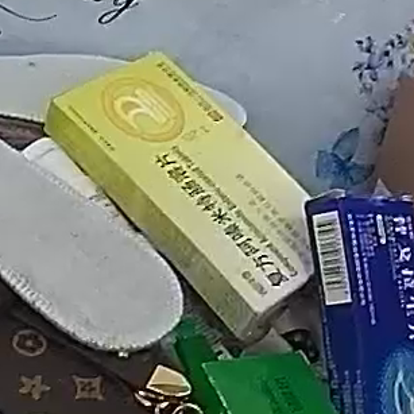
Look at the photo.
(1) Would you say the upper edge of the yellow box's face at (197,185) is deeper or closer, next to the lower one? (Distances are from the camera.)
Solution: deeper
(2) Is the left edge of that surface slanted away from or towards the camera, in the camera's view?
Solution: towards
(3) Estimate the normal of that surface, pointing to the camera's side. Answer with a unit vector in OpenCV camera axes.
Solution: [0.34, -0.60, -0.73]
